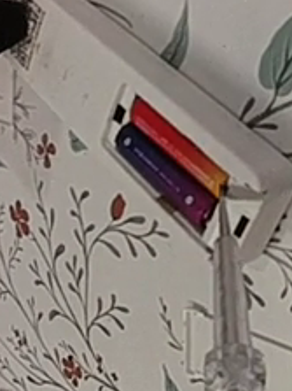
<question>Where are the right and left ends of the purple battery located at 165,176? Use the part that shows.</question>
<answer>213,219 and 118,132</answer>
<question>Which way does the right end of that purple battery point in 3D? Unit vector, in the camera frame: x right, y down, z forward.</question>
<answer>(0.60, 0.57, -0.56)</answer>
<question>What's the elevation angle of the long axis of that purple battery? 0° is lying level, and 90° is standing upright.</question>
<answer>1 degree</answer>
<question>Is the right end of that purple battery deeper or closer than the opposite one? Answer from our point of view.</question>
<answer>closer</answer>
